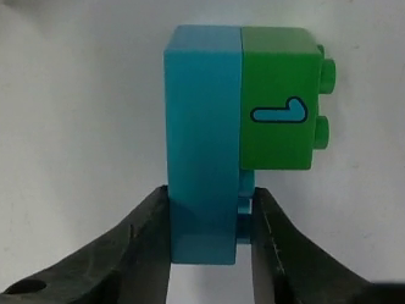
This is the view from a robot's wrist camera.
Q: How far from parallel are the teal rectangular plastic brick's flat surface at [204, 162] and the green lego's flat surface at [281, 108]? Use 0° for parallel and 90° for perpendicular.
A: 4°
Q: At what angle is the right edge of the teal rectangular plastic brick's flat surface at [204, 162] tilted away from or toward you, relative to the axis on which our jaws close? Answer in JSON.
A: {"direction": "none", "degrees": 0}
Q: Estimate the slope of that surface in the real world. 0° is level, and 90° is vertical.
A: 1°
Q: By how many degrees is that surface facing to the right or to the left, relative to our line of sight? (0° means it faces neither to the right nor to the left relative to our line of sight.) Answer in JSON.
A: {"direction": "left", "degrees": 3}
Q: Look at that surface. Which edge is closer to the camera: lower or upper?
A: upper
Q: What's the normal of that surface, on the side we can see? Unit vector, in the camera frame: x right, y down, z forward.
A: x=-0.05, y=0.44, z=-0.90
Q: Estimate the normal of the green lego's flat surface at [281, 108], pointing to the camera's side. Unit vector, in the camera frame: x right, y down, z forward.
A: x=0.02, y=0.43, z=-0.90
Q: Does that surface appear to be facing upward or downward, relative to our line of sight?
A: down
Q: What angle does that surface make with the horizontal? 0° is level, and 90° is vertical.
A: 5°
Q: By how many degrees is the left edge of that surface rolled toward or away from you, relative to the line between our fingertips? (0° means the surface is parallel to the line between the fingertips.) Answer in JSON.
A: {"direction": "toward", "degrees": 4}
